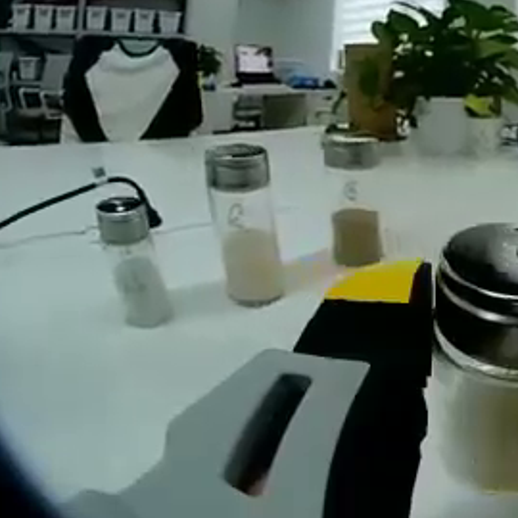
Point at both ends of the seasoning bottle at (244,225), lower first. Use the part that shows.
(261,304) and (235,145)
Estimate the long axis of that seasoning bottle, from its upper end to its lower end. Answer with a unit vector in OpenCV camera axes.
[0.13, 0.89, 0.44]
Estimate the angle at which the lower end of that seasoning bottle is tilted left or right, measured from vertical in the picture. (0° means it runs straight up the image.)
right by 9 deg
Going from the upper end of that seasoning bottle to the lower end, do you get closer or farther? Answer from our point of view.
farther
